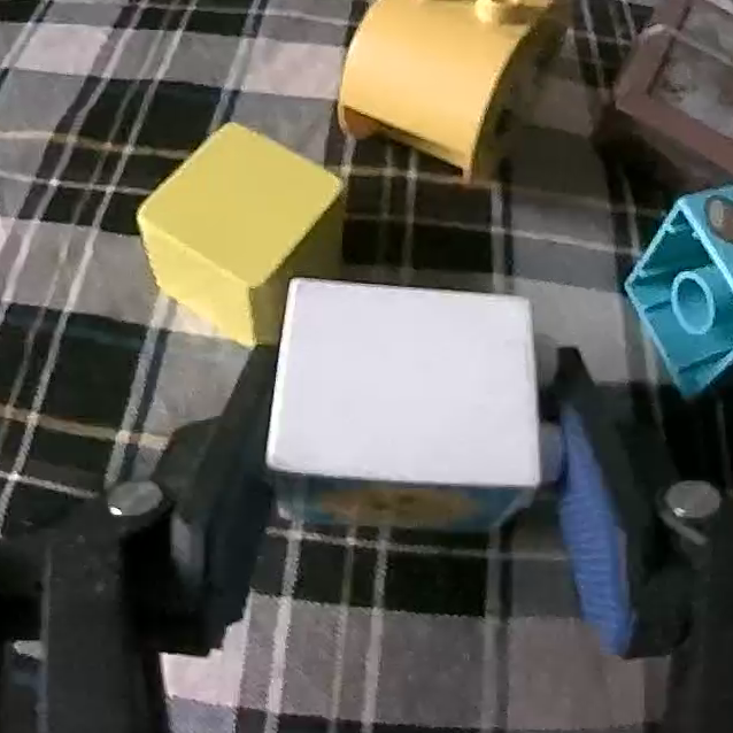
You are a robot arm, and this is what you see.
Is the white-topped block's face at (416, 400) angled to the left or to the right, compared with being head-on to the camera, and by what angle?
4° right.
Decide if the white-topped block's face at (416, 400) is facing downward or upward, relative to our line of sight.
Up.
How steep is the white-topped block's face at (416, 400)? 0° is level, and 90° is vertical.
4°.
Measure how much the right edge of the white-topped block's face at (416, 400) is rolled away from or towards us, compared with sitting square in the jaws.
3° away.
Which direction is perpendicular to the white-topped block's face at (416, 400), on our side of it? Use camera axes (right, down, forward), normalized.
(0.00, -0.44, -0.90)
